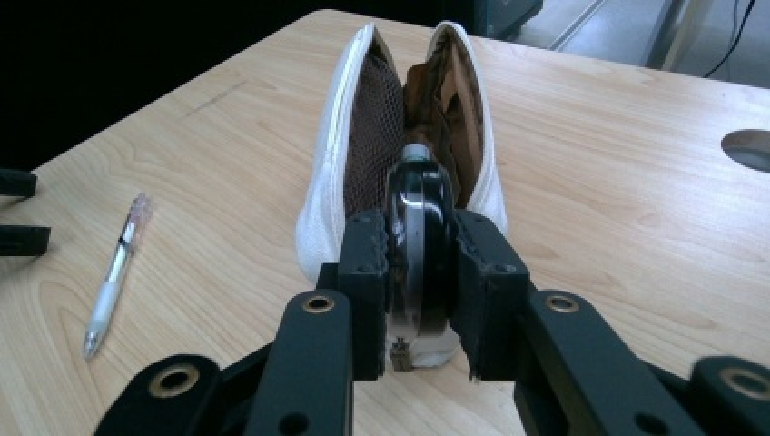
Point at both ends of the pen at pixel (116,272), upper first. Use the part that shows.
(145,194) and (84,358)

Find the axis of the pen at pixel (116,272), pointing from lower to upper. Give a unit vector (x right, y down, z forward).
x=-0.17, y=-0.71, z=0.69

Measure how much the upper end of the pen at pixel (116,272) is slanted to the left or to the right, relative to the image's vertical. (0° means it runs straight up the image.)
Right by 20°

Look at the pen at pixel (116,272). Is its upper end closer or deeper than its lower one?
Deeper

